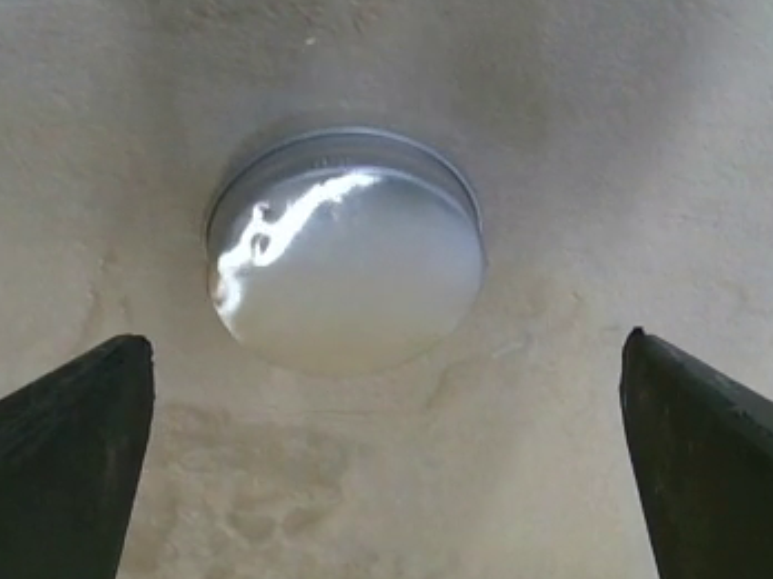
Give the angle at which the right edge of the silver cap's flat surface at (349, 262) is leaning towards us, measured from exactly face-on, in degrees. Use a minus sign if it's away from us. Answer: -8
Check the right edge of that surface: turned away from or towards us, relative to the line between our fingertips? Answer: away from us
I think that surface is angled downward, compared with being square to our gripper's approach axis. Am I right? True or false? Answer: false
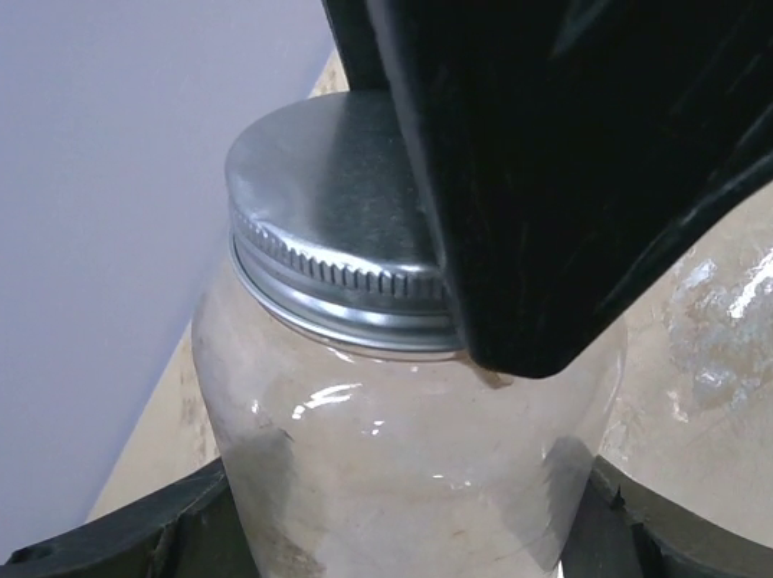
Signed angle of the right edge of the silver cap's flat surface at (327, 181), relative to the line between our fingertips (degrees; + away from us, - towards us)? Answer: 2
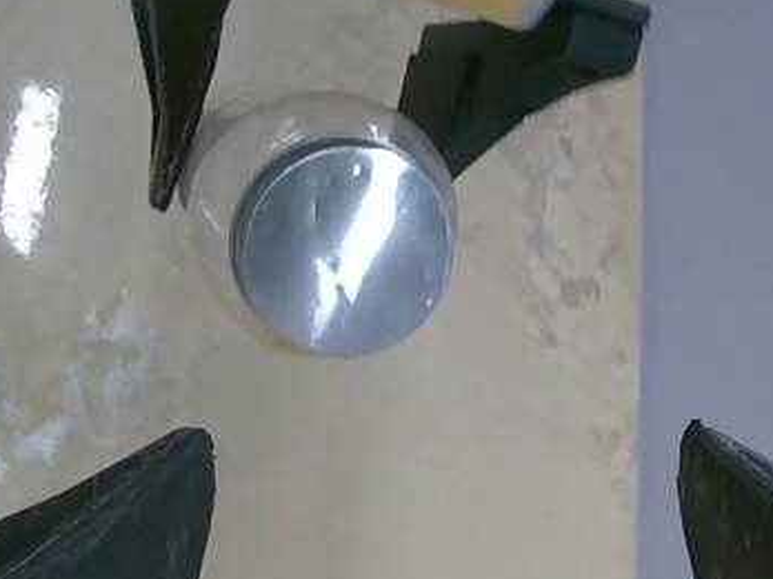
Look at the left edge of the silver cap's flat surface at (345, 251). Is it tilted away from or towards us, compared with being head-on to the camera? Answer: towards us
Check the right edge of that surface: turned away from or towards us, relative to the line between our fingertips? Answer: away from us
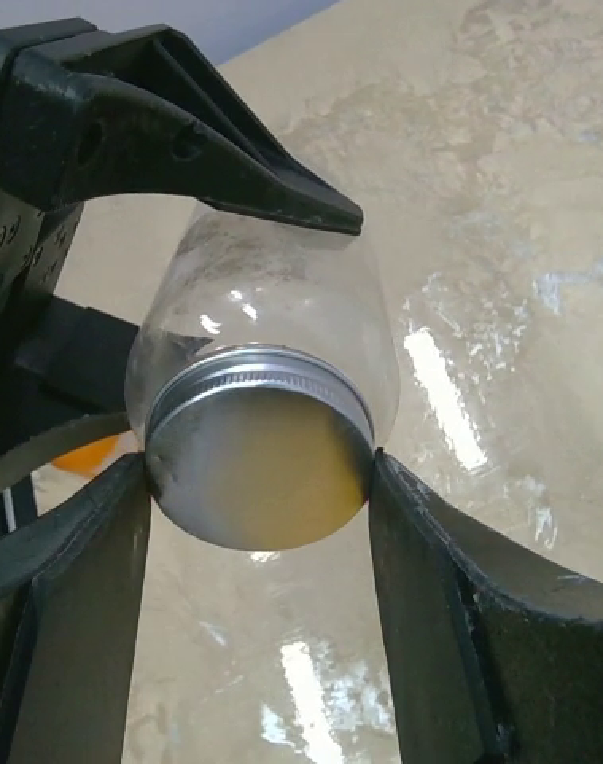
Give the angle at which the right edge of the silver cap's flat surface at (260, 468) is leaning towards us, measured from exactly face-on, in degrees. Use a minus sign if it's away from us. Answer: -1
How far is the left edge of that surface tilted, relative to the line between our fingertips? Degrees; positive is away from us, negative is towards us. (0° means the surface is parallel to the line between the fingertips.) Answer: -1
